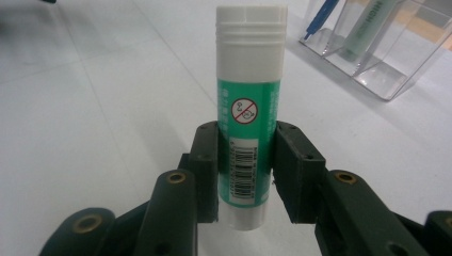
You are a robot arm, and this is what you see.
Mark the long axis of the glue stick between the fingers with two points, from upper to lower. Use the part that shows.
(254, 5) and (239, 229)
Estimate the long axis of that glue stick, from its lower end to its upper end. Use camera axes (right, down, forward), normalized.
[0.03, -0.93, -0.37]
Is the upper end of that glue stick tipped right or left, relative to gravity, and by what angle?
8° left
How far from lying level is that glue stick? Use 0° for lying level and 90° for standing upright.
58°
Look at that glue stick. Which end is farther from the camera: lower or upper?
lower
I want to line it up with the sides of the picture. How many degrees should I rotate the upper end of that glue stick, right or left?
turn it 4° left
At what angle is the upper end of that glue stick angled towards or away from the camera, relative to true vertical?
31° away
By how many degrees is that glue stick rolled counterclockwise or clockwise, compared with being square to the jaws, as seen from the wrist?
1° clockwise
